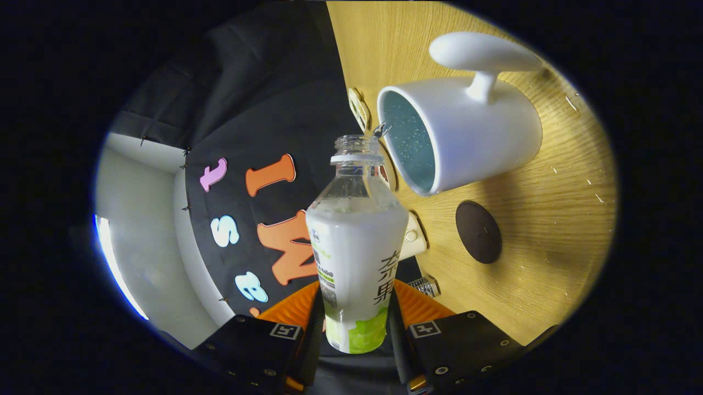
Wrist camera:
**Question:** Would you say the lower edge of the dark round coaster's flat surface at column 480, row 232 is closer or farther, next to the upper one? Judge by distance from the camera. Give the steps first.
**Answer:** Normal (right, down, forward): (-0.96, 0.29, -0.03)
Result: farther

